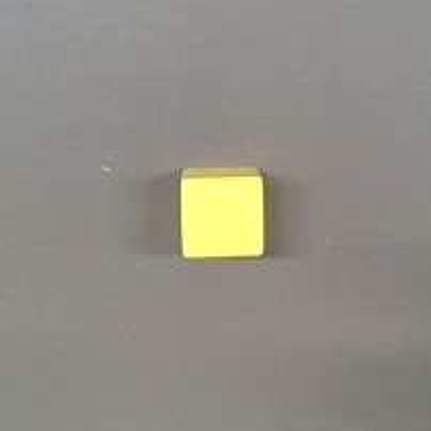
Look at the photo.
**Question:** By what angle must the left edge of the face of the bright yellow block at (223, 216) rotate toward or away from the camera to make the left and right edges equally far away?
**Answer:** 0 degrees.

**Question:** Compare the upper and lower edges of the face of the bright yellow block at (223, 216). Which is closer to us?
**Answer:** The upper edge.

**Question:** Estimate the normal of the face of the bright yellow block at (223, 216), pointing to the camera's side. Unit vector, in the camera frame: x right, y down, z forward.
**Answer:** [0.00, 0.18, -0.98]

